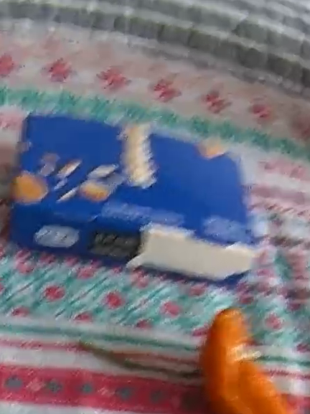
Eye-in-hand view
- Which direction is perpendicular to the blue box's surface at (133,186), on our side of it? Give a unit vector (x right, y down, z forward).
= (0.29, -0.67, -0.69)
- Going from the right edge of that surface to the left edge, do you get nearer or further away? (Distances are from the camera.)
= nearer
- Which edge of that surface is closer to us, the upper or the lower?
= lower
